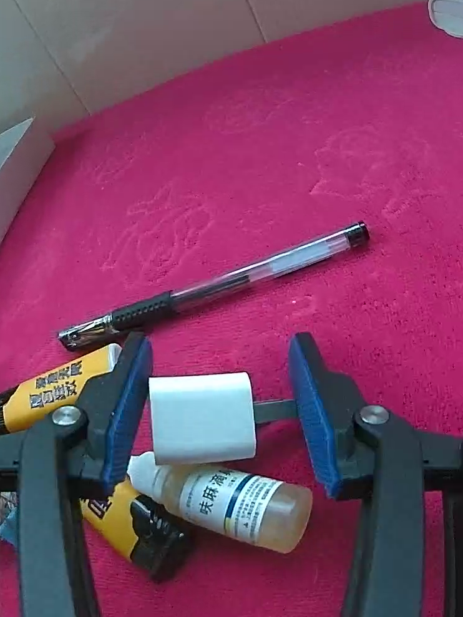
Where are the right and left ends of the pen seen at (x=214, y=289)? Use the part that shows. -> (x=367, y=230) and (x=60, y=342)
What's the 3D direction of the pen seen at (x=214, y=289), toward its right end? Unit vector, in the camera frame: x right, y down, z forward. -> (0.92, -0.33, -0.21)
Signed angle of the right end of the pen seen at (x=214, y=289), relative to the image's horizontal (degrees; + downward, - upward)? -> -20
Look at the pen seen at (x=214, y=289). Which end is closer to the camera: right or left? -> right
